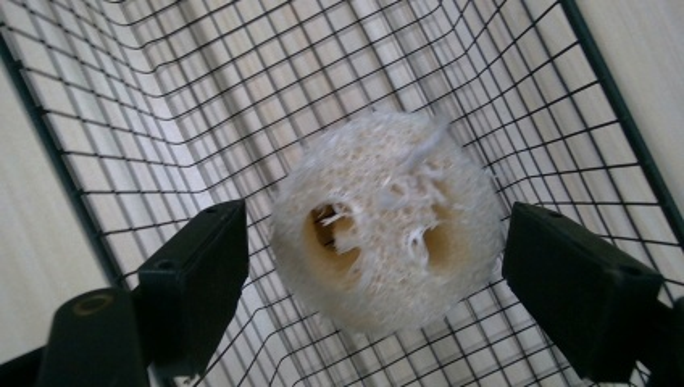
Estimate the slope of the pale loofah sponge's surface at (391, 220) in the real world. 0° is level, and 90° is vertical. 12°
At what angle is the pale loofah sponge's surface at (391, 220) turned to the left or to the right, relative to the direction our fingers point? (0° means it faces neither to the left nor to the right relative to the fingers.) to the left by 2°
